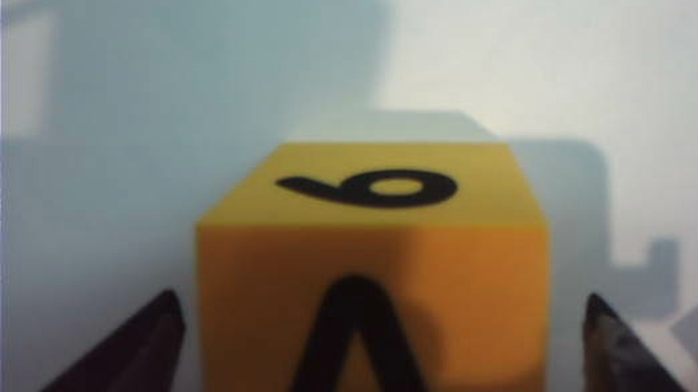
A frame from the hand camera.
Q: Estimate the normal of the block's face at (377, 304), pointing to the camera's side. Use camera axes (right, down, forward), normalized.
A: (-0.11, 0.27, -0.96)
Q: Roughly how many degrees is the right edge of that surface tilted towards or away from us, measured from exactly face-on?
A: 4° towards
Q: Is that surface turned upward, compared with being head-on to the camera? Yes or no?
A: No
